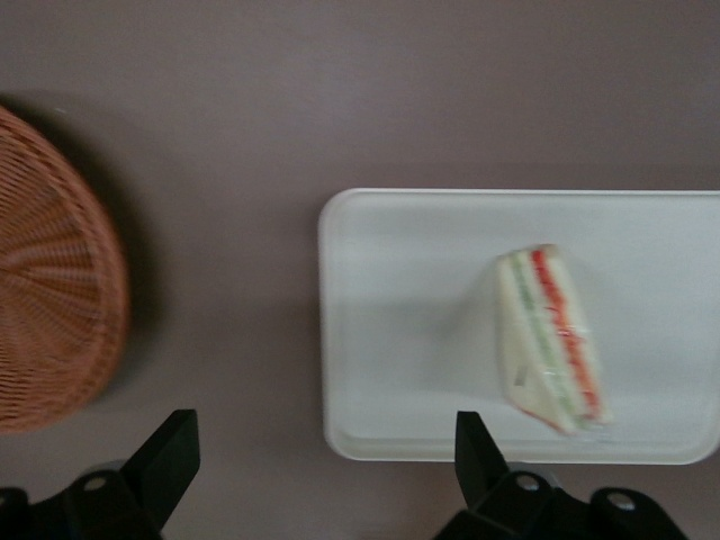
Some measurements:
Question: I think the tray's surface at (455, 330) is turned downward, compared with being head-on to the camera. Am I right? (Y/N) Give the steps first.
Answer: Normal (right, down, forward): x=-0.03, y=0.28, z=-0.96
Result: Y

